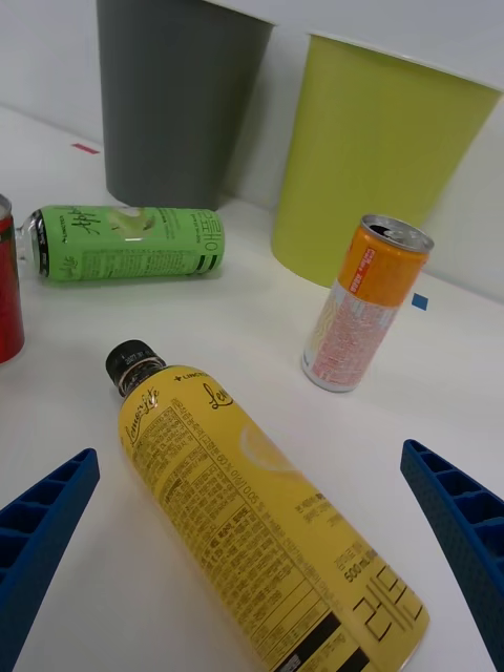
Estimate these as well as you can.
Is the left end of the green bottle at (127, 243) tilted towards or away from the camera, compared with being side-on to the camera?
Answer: towards
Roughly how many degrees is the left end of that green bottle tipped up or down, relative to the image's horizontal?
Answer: 1 deg down
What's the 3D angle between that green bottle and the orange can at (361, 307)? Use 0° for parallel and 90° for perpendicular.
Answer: 89 deg
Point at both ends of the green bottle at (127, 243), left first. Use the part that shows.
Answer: (19, 245) and (224, 242)
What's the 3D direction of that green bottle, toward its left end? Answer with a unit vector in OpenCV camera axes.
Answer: x=-0.84, y=0.12, z=-0.52
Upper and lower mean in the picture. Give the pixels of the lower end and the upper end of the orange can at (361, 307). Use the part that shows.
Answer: (325, 388) and (399, 220)
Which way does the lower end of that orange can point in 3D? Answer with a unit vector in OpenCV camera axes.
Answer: x=-0.22, y=0.79, z=0.58
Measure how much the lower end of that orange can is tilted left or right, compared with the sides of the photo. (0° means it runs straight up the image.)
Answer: 24 deg left
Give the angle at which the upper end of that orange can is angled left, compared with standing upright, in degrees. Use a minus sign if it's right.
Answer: 2
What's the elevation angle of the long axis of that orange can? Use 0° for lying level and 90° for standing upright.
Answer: 88 deg
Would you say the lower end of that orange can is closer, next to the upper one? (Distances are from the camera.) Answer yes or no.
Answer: no
